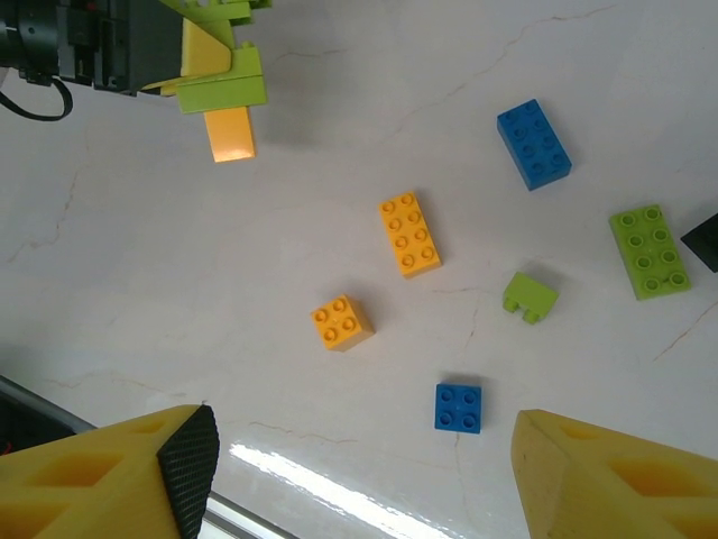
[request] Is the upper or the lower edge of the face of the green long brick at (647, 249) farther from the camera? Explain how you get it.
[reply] Normal (right, down, forward): (-0.35, -0.20, -0.91)
Result: the upper edge
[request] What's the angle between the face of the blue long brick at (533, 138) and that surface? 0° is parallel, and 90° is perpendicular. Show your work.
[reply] Normal (right, down, forward): (-0.36, -0.19, -0.91)
Other normal: (-0.35, -0.20, -0.91)
Result: 1°
